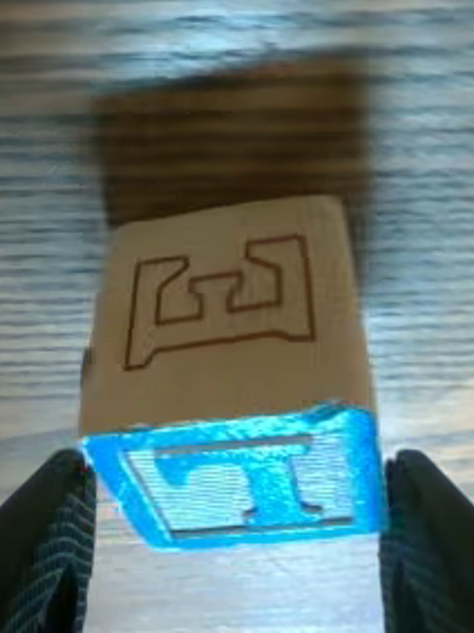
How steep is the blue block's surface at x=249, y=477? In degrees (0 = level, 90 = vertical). 2°
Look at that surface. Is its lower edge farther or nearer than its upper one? farther
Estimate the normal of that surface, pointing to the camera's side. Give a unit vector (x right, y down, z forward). x=-0.02, y=0.76, z=-0.65
